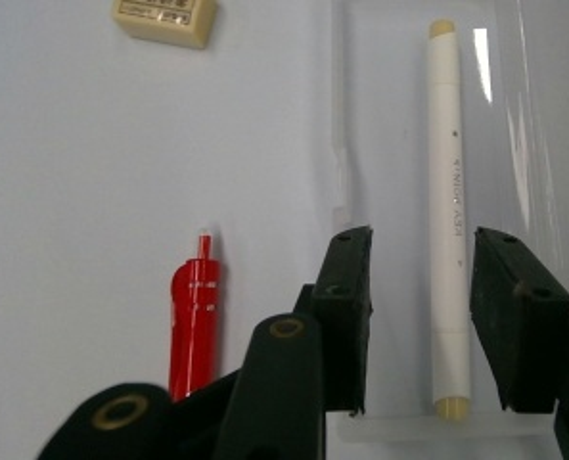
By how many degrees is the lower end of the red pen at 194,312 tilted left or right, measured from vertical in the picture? left by 6 degrees
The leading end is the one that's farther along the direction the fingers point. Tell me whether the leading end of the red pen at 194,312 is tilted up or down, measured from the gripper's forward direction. up
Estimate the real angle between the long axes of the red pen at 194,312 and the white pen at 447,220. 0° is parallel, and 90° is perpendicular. 2 degrees
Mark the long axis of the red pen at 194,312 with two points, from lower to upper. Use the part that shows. 186,399 and 202,232
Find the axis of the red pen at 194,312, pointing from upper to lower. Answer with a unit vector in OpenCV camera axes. [-0.07, 0.99, -0.16]
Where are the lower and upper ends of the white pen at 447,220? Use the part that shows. 452,418 and 440,19
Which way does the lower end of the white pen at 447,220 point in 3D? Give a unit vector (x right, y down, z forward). [-0.04, 0.99, -0.16]
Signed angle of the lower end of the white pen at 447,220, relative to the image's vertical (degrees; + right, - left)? 2
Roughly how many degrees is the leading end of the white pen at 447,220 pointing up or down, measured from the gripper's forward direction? up by 62 degrees
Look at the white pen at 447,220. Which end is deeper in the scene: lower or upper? upper
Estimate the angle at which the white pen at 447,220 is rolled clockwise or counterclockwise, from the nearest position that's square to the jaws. 0 degrees
